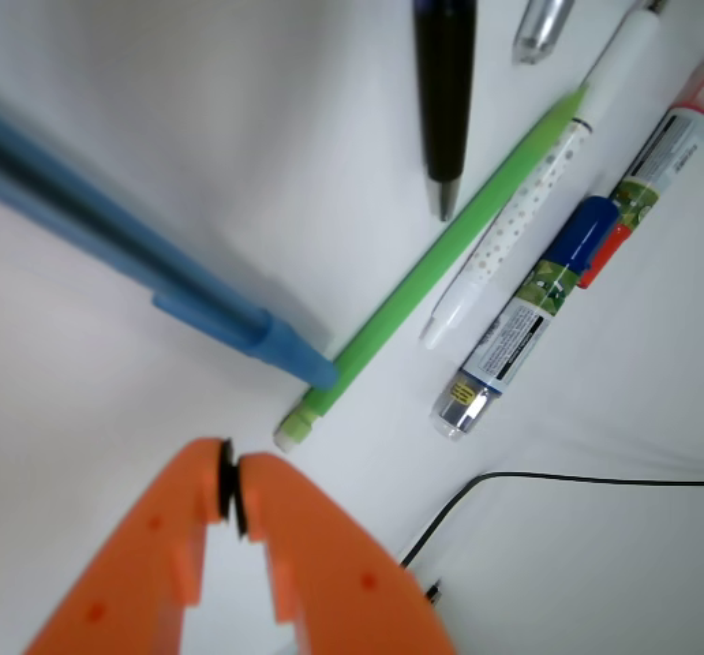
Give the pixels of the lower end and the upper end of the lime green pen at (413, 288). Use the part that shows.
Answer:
(279, 447) and (583, 87)
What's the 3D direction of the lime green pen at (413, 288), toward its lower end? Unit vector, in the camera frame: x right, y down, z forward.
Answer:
x=-0.63, y=0.76, z=-0.15
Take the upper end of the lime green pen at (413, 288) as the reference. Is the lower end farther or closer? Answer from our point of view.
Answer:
Closer.
